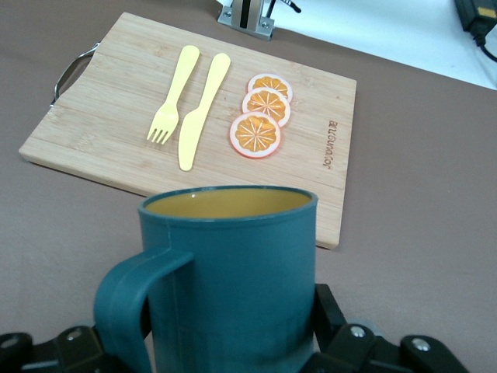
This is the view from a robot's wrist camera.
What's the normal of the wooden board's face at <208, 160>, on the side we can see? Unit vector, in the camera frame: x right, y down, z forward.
[0.13, -0.45, -0.89]

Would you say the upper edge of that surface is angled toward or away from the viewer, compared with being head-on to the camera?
away from the viewer

